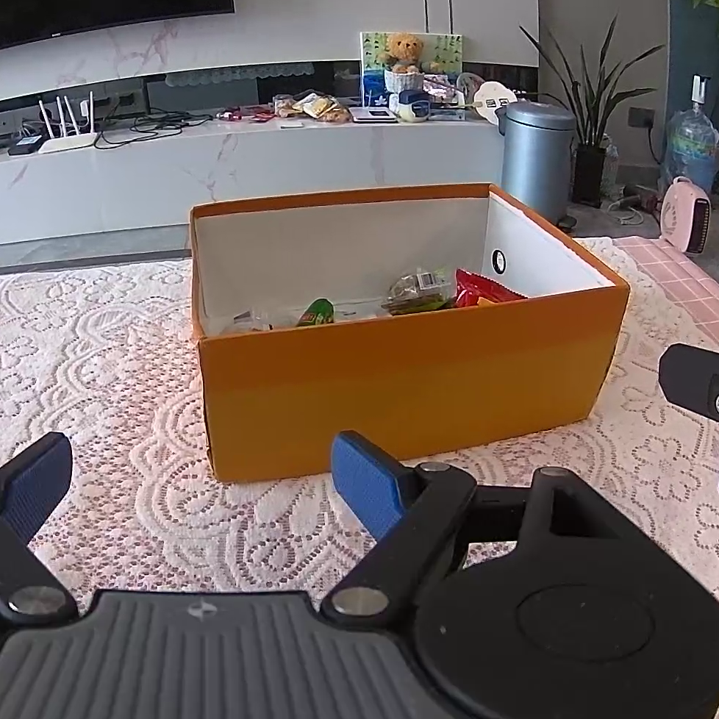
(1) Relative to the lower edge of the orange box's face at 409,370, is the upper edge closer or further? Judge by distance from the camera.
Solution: closer
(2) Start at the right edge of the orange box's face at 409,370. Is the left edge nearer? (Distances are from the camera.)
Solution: yep
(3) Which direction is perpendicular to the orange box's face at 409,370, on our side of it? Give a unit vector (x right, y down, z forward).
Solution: x=0.27, y=0.58, z=-0.77
